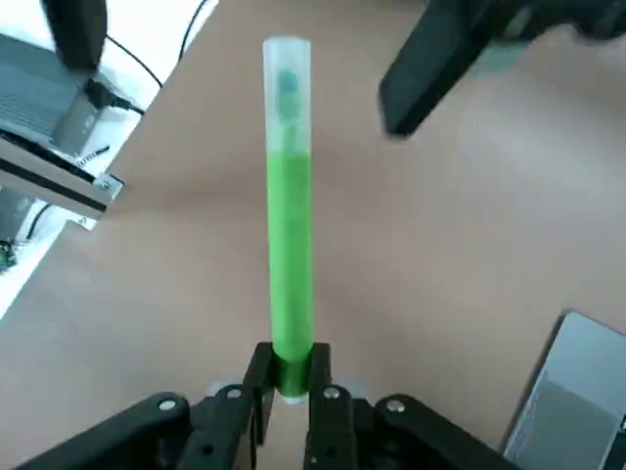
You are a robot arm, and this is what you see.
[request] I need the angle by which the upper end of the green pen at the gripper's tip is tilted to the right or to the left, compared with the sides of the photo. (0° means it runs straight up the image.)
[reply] To the left by 1°.
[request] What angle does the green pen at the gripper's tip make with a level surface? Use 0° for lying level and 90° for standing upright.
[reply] 23°.
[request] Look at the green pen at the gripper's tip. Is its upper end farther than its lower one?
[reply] No.
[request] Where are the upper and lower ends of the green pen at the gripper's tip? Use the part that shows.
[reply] (x=288, y=37) and (x=292, y=397)
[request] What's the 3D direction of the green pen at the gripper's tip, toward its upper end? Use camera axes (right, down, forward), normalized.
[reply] x=0.00, y=-0.98, z=-0.20
